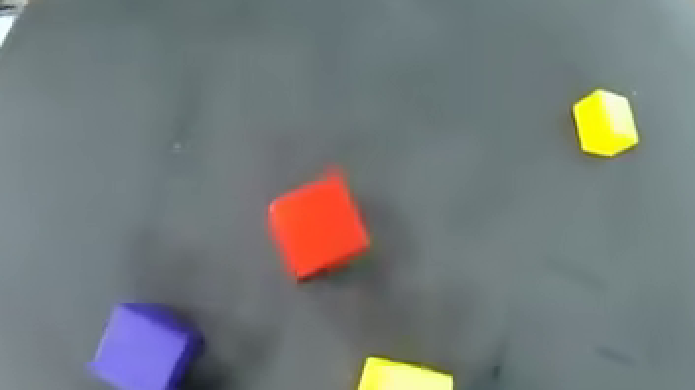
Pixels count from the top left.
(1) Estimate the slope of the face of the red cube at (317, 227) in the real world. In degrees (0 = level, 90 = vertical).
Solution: 0 degrees
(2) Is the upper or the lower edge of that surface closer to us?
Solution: The lower edge
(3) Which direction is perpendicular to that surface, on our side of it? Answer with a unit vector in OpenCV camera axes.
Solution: [0.20, -0.28, -0.94]
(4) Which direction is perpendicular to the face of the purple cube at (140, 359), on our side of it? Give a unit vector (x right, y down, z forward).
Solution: [0.19, -0.28, -0.94]
